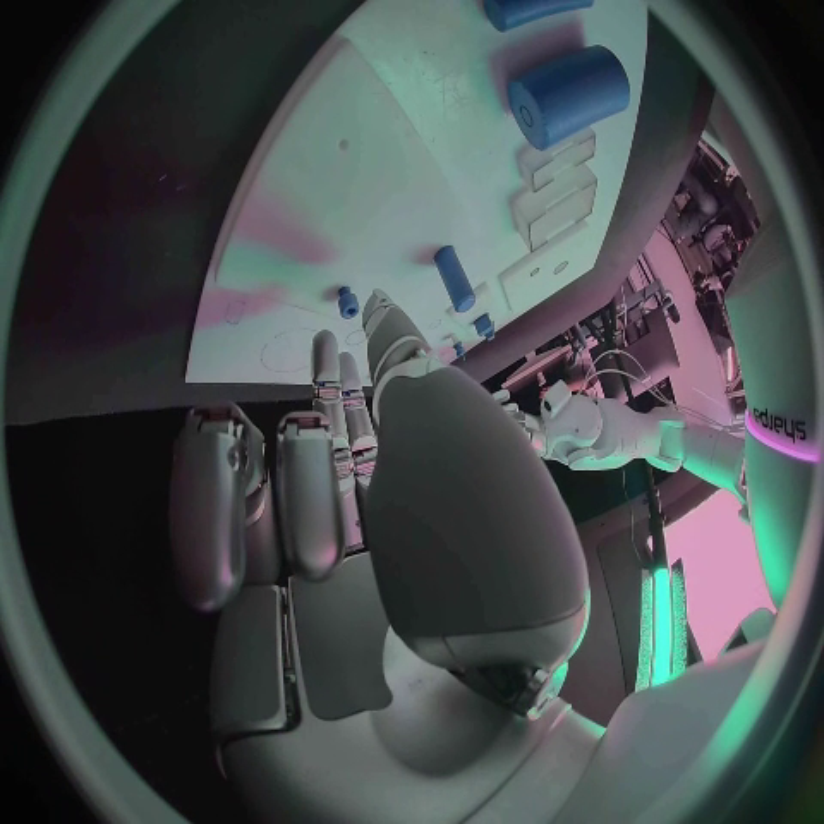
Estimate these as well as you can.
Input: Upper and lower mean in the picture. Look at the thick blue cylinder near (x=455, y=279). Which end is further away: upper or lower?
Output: The upper end
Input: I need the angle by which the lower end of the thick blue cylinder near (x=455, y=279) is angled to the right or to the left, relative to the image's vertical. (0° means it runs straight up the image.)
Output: To the right by 23°
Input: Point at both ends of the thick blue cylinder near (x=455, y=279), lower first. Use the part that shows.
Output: (x=468, y=310) and (x=442, y=249)
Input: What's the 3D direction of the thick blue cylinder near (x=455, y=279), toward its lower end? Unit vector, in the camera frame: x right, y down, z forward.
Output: x=0.32, y=0.92, z=-0.21
